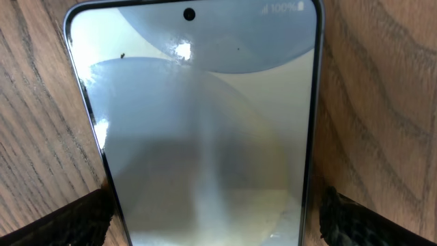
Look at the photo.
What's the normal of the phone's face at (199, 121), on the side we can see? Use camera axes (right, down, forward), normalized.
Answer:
[0.00, 0.38, -0.92]
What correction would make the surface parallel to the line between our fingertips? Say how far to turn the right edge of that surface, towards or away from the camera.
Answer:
0°
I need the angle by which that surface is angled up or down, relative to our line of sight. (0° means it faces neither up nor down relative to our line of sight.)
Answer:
down by 22°
